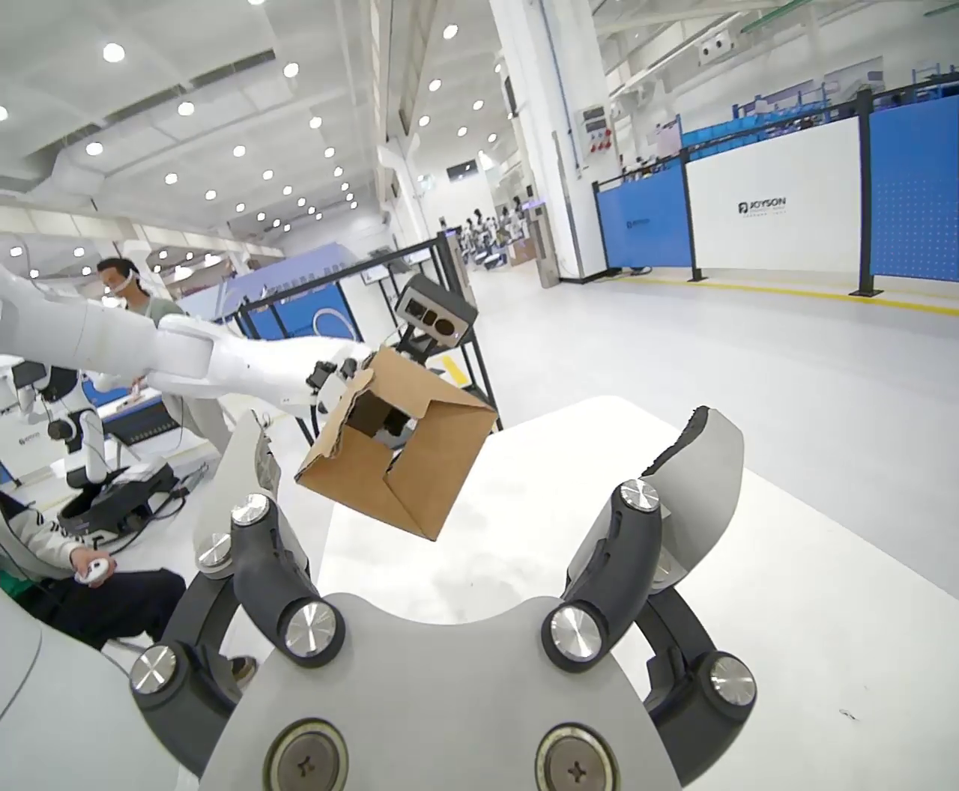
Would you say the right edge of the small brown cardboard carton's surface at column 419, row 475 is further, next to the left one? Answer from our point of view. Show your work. Normal (right, down, forward): [0.30, -0.14, -0.94]
Result: yes
